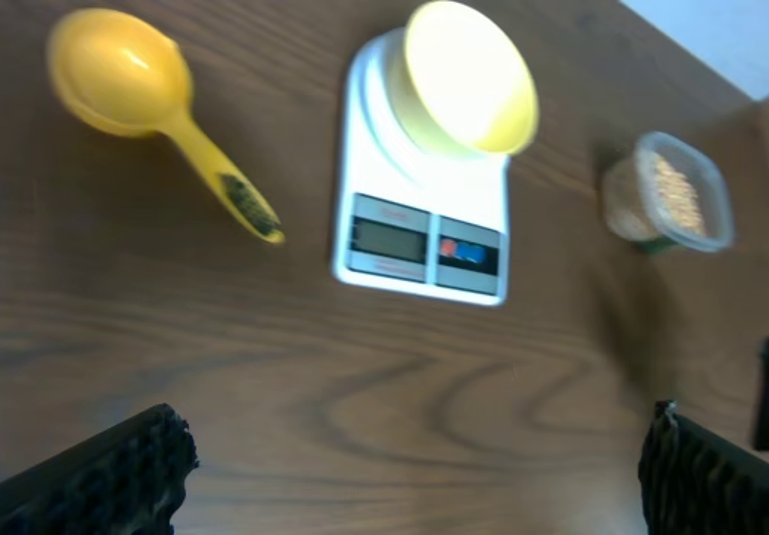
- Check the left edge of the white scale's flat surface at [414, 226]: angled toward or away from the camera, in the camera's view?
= Toward
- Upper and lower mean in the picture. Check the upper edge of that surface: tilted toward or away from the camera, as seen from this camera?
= Away
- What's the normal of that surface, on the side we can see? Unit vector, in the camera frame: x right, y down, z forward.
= [0.50, -0.11, -0.86]
